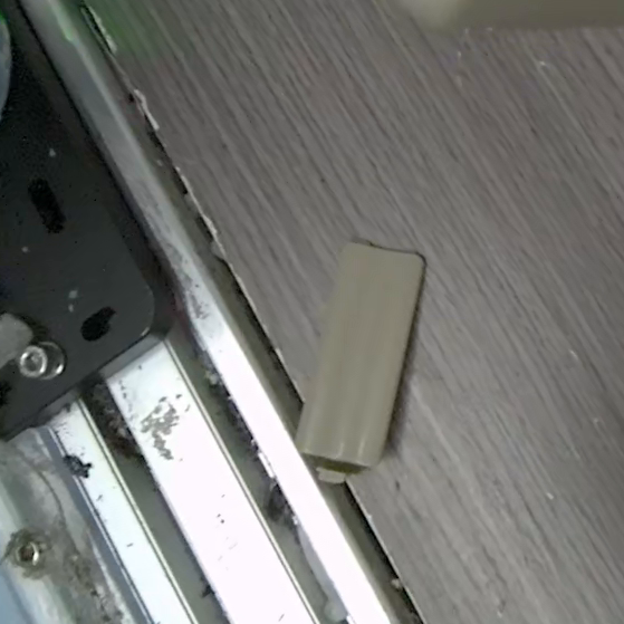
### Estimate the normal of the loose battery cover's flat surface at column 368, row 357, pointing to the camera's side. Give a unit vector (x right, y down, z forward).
[-0.39, -0.15, -0.91]

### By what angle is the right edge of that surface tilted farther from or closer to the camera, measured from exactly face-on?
closer to the camera by 19°

